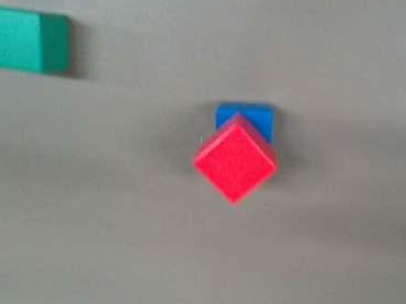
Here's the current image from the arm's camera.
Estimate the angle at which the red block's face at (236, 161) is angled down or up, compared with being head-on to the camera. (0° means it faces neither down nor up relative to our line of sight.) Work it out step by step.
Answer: Normal (right, down, forward): x=-0.16, y=0.25, z=-0.95
Result: Down by 16°
